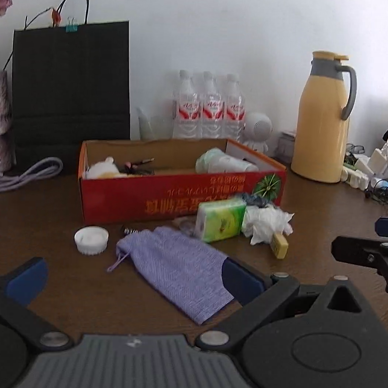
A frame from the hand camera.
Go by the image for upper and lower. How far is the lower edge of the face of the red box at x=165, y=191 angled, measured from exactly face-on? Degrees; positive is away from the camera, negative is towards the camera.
26

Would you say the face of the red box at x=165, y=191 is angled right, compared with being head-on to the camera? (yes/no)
Yes.

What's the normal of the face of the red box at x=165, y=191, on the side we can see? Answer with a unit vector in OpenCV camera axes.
x=0.34, y=0.43, z=-0.83

